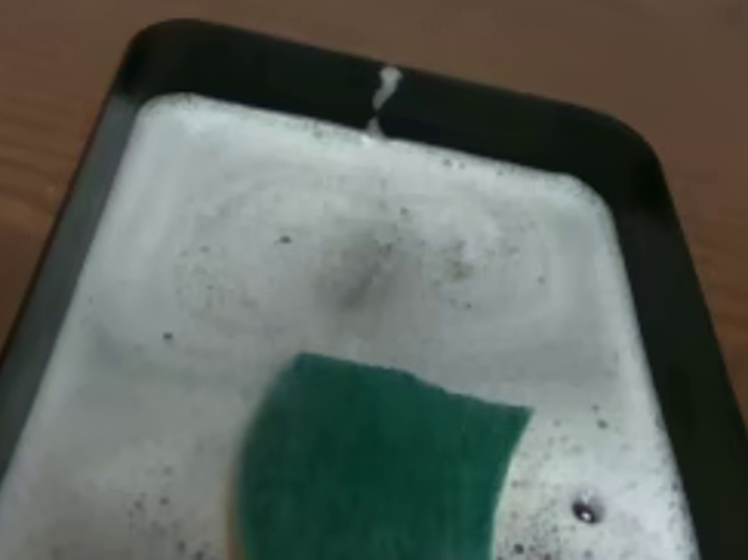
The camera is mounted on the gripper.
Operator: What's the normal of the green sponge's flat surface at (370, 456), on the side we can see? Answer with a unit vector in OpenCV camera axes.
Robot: [0.22, -0.64, -0.74]
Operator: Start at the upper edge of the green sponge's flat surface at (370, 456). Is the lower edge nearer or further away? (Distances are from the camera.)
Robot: nearer
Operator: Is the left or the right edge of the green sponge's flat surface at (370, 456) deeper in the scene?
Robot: the right edge
